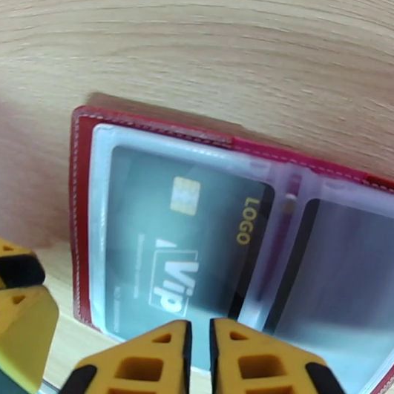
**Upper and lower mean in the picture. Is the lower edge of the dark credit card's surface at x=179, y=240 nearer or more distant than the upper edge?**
More distant.

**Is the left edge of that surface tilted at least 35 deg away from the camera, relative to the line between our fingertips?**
Nope.

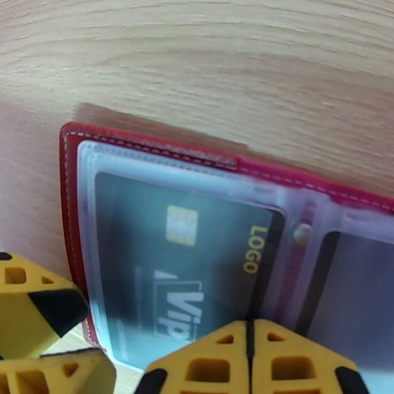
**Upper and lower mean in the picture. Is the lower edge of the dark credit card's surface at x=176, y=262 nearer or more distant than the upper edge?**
More distant.

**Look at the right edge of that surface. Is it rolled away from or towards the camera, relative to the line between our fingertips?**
Towards the camera.

